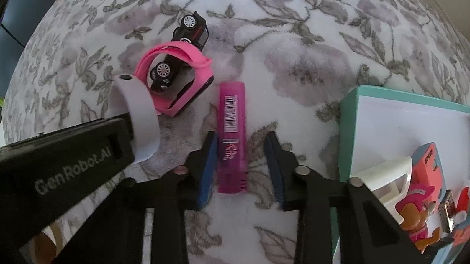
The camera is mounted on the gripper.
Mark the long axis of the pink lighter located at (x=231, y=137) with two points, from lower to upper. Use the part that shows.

(x=232, y=193) and (x=231, y=81)

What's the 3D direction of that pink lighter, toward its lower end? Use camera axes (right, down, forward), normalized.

x=0.01, y=0.99, z=-0.15

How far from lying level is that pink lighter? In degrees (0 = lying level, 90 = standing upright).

1 degree

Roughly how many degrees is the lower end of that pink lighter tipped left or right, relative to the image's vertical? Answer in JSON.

{"direction": "right", "degrees": 1}

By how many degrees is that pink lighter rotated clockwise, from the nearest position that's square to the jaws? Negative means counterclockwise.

-1

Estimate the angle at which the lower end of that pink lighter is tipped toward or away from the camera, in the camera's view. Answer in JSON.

{"direction": "toward", "degrees": 7}

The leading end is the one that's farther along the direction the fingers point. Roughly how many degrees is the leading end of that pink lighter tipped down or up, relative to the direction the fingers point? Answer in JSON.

{"direction": "up", "degrees": 53}

